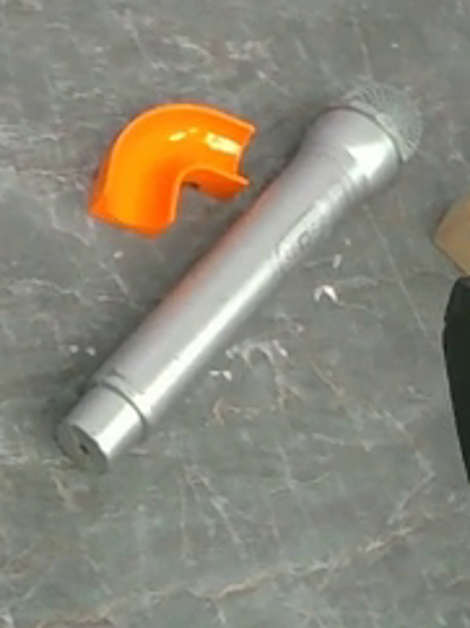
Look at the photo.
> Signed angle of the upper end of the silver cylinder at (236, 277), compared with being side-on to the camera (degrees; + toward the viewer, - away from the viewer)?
-36
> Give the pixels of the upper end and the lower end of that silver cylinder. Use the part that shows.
(396, 93) and (74, 461)
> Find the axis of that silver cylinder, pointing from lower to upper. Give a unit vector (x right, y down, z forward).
[0.55, -0.64, 0.54]
